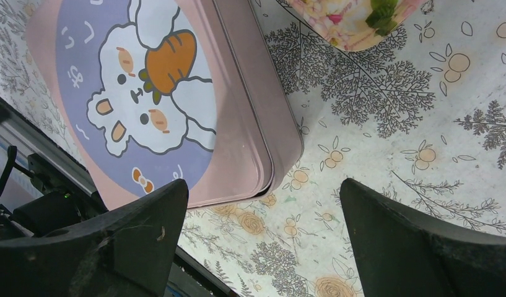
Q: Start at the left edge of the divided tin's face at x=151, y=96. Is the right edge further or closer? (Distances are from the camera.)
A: Closer
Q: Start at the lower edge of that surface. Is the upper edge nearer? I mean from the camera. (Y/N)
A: Y
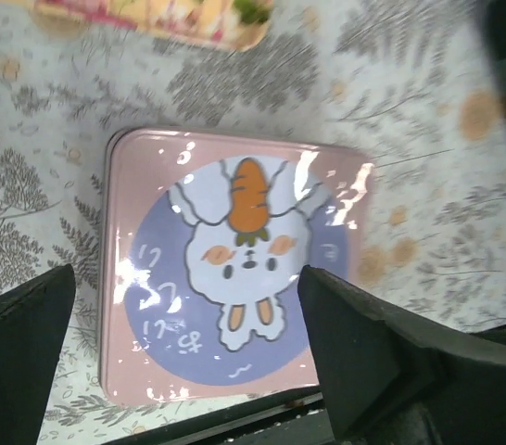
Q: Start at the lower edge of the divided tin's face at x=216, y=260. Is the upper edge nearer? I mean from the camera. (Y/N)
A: Y
